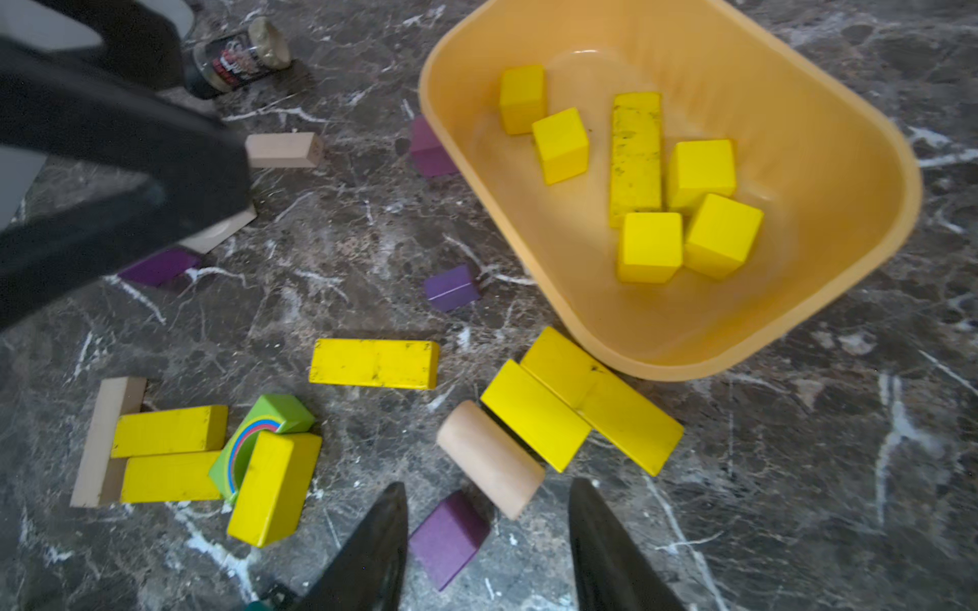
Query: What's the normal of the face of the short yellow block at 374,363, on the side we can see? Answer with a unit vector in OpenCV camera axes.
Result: [-0.22, -0.26, -0.94]
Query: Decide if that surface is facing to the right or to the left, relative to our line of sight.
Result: left
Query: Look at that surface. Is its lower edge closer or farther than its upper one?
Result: closer
